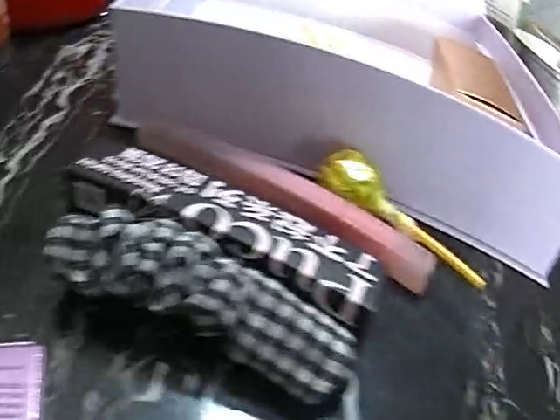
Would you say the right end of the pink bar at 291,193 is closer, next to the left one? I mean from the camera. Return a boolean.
True
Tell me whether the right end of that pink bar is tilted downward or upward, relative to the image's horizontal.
Down
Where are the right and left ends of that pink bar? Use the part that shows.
433,276 and 139,127
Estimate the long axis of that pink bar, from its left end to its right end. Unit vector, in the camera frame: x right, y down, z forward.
(0.89, 0.40, -0.22)
